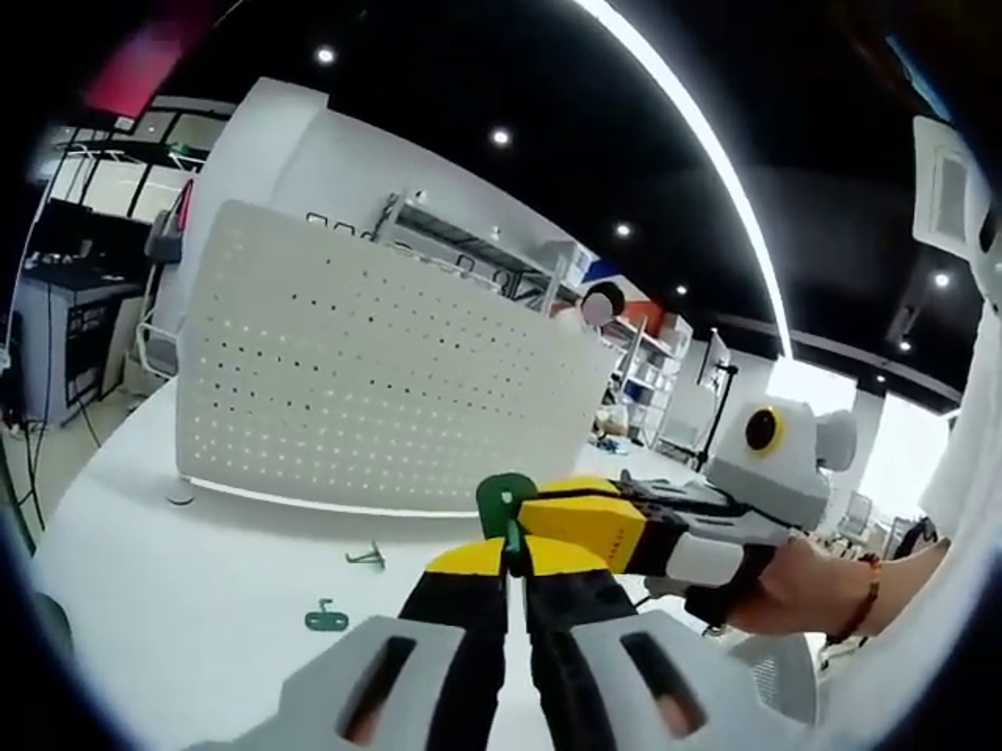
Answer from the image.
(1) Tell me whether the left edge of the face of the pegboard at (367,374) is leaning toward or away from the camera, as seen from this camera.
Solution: Toward the camera
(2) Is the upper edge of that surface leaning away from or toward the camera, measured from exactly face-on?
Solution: Toward the camera
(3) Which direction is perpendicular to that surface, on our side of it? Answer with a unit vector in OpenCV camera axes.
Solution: x=0.52, y=0.26, z=-0.82
